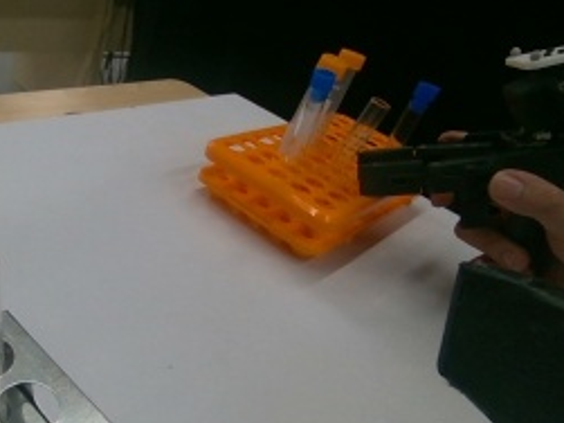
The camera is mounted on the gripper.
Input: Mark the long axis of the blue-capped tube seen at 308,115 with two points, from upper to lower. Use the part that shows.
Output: 330,70 and 288,158
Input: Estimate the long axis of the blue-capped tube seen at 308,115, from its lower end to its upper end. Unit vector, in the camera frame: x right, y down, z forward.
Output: x=0.31, y=-0.60, z=-0.74
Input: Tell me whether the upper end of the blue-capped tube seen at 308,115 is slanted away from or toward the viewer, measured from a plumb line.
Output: toward
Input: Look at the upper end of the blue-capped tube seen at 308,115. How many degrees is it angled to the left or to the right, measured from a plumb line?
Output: right by 1°
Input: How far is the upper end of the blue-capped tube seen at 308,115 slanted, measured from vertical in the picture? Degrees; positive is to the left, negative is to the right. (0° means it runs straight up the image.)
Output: -26
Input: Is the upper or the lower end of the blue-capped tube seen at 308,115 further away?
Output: lower
